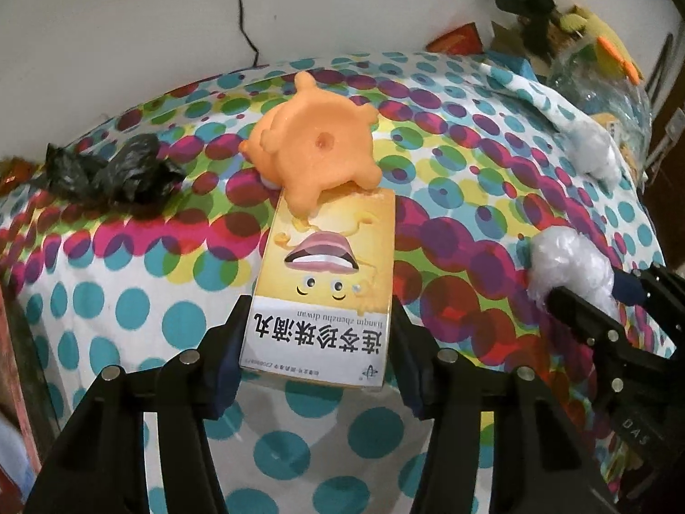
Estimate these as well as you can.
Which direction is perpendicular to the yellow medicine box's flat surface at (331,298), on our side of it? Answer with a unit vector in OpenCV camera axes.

x=0.08, y=-0.39, z=-0.92

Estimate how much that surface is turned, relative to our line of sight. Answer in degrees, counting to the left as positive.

-3

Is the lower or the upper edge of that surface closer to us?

The lower edge

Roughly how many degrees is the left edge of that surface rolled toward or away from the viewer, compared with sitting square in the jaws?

Away from the viewer by 1 degree

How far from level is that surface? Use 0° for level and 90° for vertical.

2 degrees

